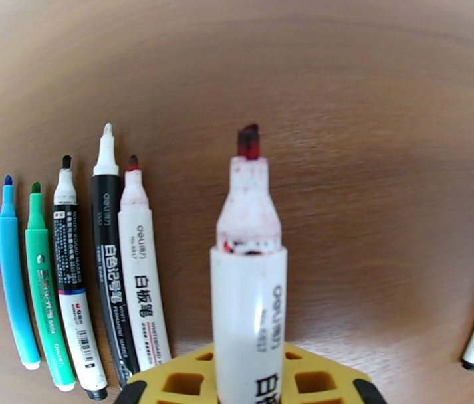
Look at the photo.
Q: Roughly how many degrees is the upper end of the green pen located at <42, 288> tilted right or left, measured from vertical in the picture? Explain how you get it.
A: Ends: upper <37, 182>; lower <68, 391>
Result: 9° left
